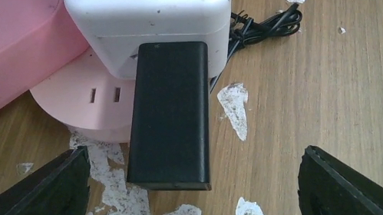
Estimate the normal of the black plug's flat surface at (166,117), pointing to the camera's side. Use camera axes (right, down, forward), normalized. [-0.08, -0.29, -0.95]
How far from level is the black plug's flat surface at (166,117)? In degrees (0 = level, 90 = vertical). 4°
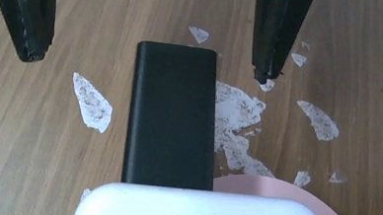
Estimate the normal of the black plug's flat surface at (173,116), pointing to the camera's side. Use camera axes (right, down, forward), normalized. [0.15, -0.49, -0.86]
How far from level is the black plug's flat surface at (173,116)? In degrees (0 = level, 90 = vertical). 3°
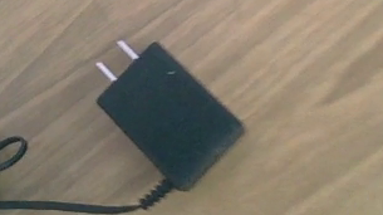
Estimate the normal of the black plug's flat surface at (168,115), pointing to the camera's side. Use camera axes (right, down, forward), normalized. [-0.19, -0.17, -0.97]
